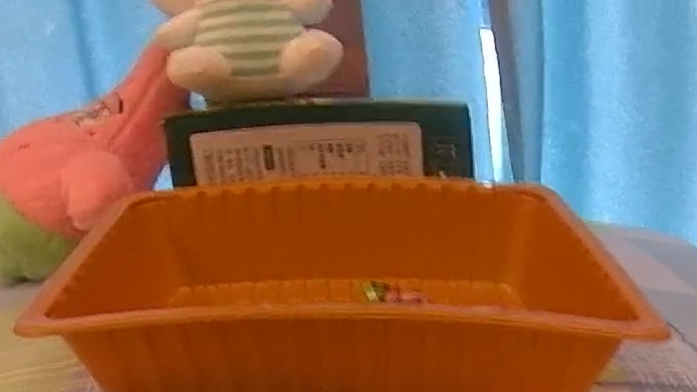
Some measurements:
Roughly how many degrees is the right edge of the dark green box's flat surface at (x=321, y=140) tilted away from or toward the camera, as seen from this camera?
4° away from the camera
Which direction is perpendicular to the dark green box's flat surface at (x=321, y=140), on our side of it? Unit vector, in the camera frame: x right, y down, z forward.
(0.09, 0.10, -0.99)
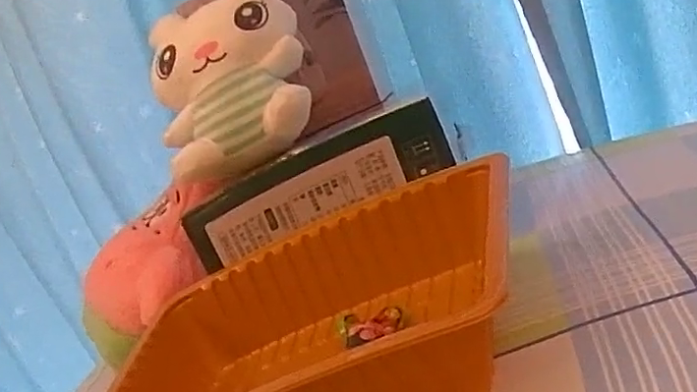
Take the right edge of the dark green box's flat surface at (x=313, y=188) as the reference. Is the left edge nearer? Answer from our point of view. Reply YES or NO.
NO
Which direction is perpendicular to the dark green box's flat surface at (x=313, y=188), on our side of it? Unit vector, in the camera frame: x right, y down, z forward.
(-0.15, 0.18, -0.97)
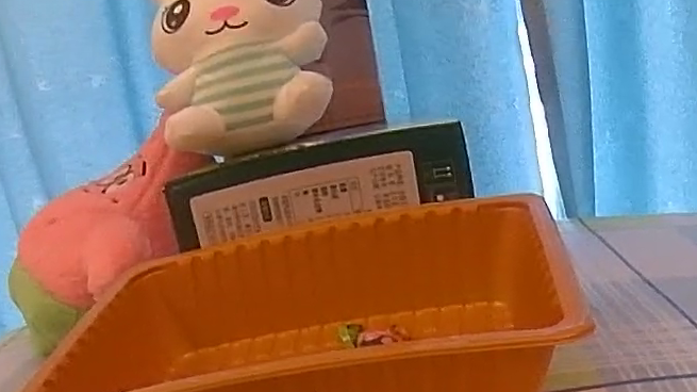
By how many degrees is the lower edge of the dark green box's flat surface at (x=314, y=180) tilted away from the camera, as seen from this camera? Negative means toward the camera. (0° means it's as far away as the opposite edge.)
3
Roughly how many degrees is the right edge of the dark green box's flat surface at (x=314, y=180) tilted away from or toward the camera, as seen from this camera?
5° toward the camera
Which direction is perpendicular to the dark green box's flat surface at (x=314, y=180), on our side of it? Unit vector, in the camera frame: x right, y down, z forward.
(-0.05, 0.07, -1.00)
